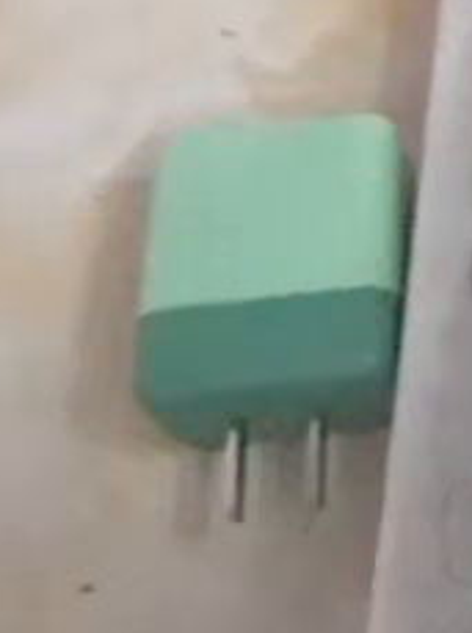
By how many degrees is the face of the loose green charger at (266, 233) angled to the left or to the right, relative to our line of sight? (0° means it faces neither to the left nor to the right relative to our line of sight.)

Left by 15°.

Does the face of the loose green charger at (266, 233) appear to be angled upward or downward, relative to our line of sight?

Up.

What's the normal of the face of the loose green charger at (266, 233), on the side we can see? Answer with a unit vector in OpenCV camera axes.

x=-0.25, y=-0.42, z=-0.87

